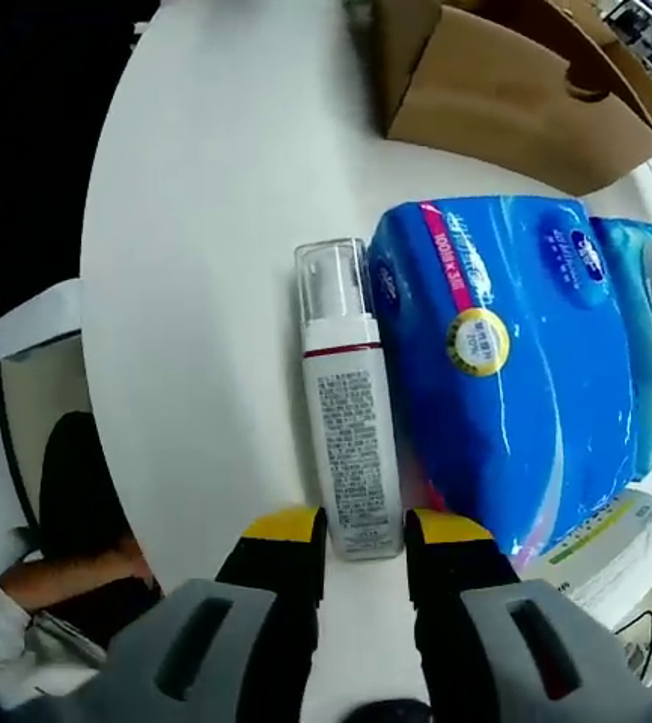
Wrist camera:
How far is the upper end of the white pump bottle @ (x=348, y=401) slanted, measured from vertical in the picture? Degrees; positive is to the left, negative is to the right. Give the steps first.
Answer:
Ends: upper (x=325, y=240); lower (x=372, y=560)
Result: 8
